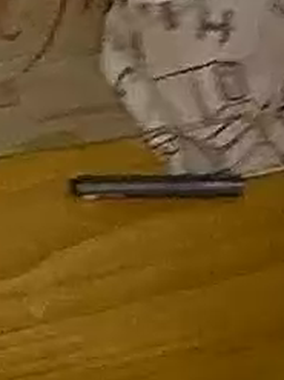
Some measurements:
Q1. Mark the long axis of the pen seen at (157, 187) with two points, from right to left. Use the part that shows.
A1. (246, 185) and (68, 188)

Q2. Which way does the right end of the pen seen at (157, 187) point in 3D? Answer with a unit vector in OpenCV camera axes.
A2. x=0.98, y=0.00, z=0.21

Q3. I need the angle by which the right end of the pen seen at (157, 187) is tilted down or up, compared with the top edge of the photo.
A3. Up by 1°.

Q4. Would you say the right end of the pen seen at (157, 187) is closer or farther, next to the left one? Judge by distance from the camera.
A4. Farther.

